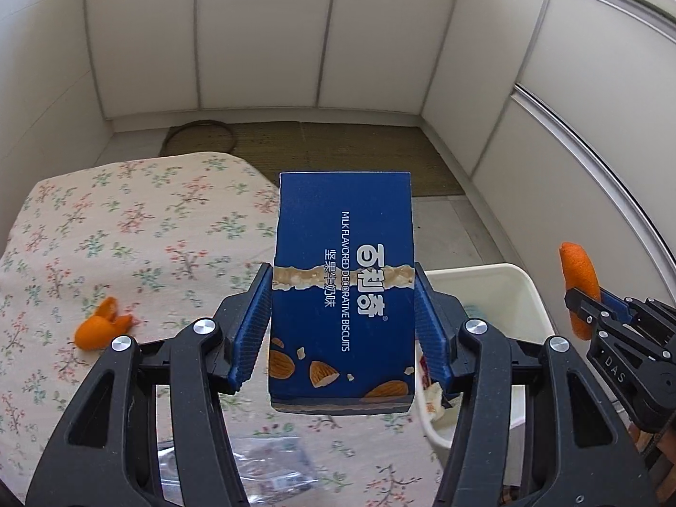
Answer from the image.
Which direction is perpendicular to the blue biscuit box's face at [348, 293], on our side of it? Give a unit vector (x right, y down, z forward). x=-0.01, y=-0.19, z=-0.98
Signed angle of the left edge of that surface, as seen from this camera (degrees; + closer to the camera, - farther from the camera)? 2
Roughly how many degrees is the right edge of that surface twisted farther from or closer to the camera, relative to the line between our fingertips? 0°
